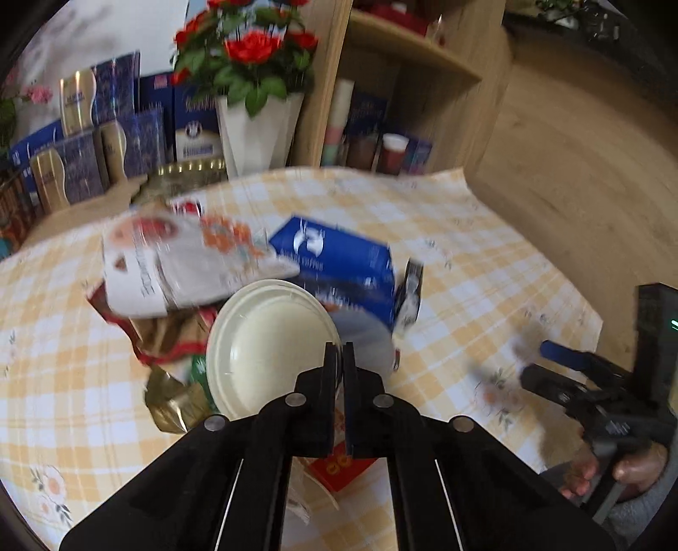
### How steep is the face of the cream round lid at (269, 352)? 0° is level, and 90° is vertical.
33°

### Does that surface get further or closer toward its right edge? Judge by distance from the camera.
closer

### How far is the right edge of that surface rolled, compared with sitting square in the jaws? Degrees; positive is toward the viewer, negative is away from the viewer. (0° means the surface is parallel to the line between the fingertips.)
5

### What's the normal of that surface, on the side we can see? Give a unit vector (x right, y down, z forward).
x=-0.07, y=-0.30, z=-0.95

